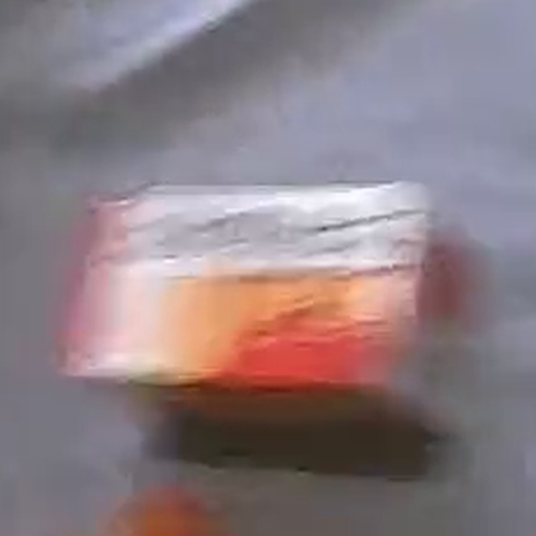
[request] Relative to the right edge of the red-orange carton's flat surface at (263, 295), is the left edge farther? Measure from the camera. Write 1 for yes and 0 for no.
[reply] 1
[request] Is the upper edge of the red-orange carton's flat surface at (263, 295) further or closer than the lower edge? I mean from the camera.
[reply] further
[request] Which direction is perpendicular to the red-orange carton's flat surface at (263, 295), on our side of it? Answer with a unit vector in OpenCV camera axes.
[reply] (-0.44, -0.33, -0.83)
